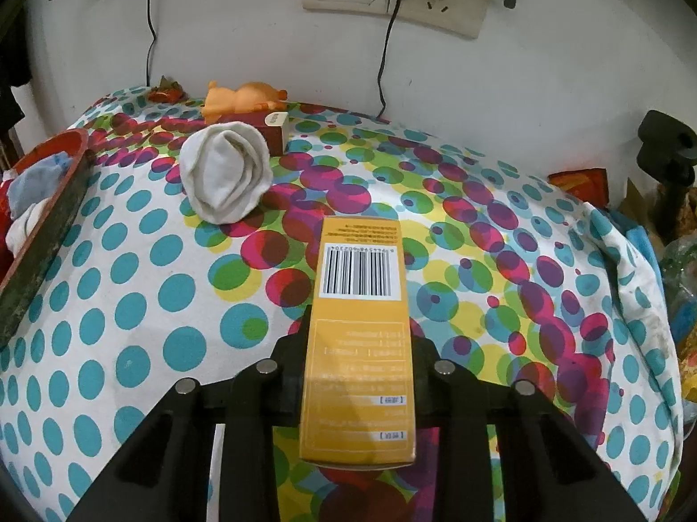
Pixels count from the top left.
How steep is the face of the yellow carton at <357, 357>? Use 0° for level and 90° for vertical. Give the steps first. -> Normal (right, down, forward): [-0.03, -0.58, -0.81]
Up: [0.09, -0.58, -0.81]
Result: 7 degrees
